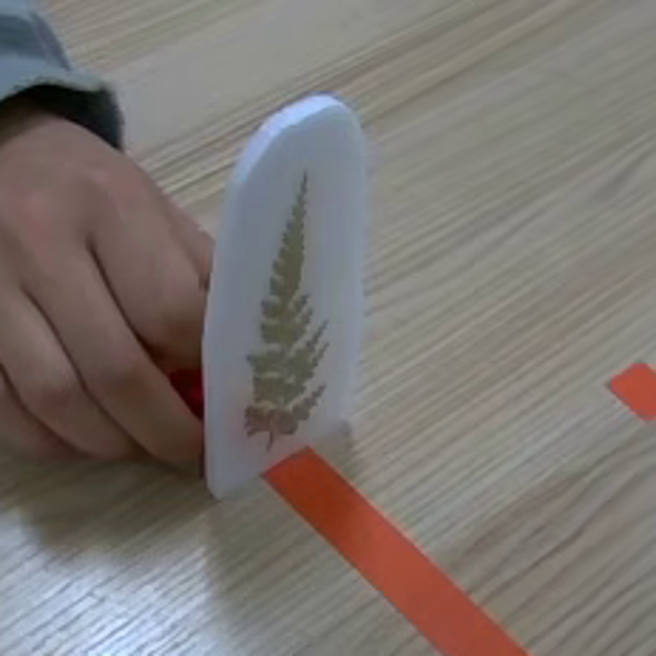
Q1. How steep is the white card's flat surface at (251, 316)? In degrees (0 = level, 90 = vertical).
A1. 85°

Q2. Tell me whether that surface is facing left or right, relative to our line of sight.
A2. right

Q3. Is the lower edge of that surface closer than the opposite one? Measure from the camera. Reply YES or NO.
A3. NO

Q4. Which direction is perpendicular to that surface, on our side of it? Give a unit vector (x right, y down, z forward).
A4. x=0.66, y=0.52, z=-0.54

